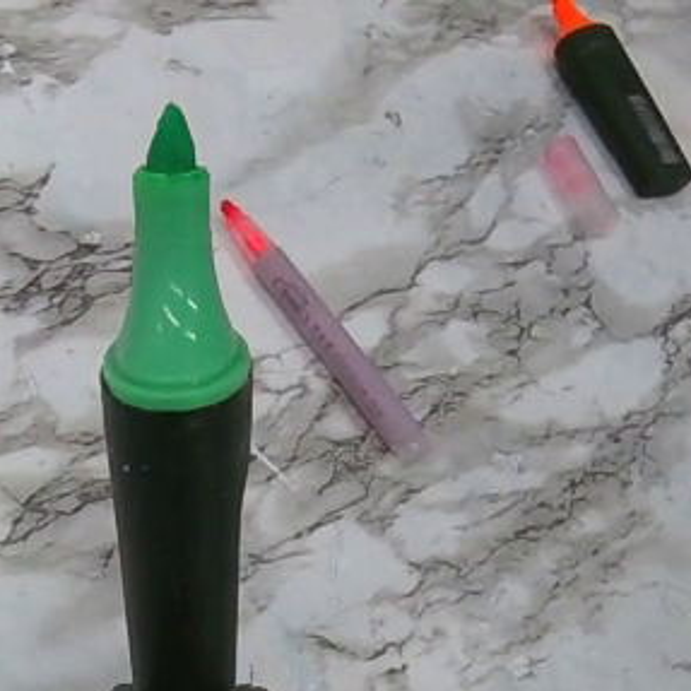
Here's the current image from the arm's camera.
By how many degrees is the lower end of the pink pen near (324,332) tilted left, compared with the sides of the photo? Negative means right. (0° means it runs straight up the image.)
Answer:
-38
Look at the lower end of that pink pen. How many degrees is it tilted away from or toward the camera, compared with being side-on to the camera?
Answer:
21 deg toward the camera.
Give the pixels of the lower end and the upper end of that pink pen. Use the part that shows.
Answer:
(419,457) and (223,202)
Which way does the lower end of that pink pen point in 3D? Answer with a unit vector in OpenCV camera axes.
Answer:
(0.59, 0.74, -0.33)
